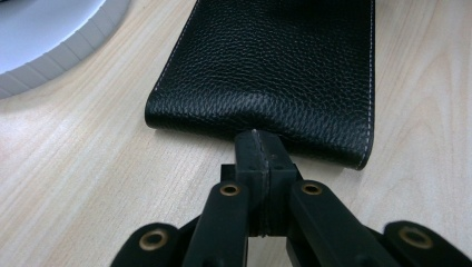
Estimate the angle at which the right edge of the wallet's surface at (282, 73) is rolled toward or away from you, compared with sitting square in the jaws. Toward me by 3 deg.
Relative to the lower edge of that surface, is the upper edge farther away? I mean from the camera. Yes.
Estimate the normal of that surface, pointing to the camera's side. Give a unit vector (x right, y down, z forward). x=-0.05, y=-0.41, z=-0.91
